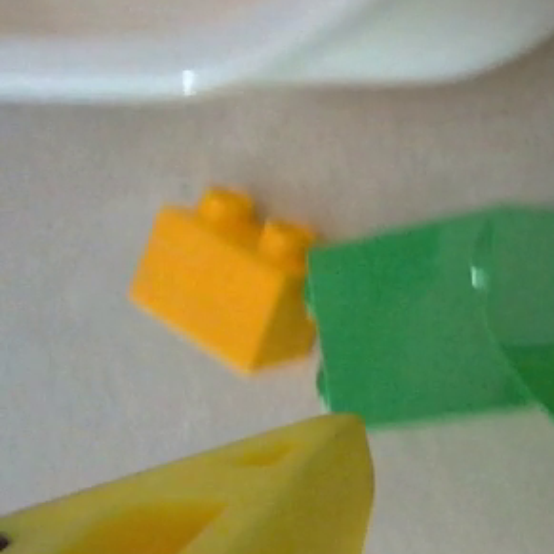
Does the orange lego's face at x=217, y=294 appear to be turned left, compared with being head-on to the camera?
Yes

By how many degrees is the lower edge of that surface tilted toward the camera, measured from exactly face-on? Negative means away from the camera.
-1

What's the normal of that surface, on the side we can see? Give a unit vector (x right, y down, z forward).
(-0.66, 0.00, -0.75)

